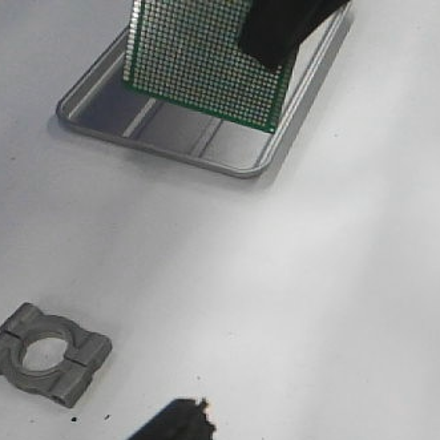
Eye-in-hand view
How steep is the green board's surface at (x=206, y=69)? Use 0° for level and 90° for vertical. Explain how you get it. Normal (right, down, forward): [-0.19, 0.40, -0.90]
Up: [-0.04, -0.68, -0.73]
Result: 67 degrees
